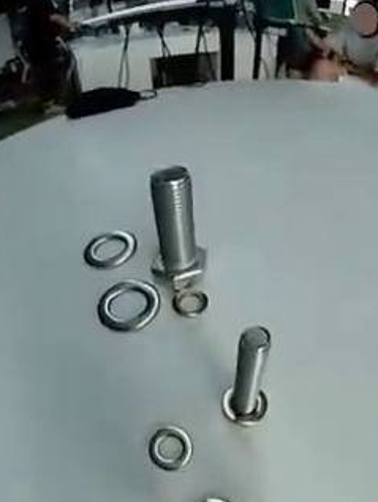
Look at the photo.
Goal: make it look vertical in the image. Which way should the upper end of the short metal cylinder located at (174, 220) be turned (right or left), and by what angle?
Turn it 7° right.

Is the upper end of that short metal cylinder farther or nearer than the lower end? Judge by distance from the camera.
Nearer.

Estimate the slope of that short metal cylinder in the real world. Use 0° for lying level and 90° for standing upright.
88°.

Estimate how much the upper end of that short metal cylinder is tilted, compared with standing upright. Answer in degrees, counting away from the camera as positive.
2

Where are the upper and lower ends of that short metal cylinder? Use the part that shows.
(167, 167) and (180, 272)

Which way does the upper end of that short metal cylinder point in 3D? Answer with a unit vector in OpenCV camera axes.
[-0.07, -0.76, -0.64]

